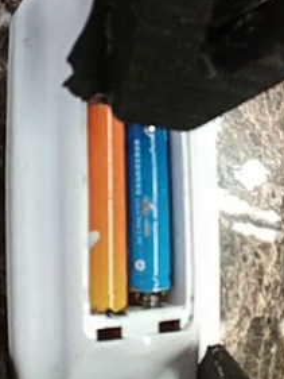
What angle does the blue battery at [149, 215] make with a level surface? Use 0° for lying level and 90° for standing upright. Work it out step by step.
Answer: Ends: lower [150, 305]; upper [147, 125]
Axis, upper to lower (right, down, forward): x=0.02, y=1.00, z=-0.05
Up: x=0.32, y=-0.07, z=-0.94
Result: 1°
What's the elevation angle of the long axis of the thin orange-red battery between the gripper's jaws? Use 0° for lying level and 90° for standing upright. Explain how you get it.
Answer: Ends: upper [104, 104]; lower [109, 312]
Axis, lower to upper (right, down, forward): x=-0.04, y=-1.00, z=0.08
Up: x=0.32, y=-0.07, z=-0.94
Result: 1°
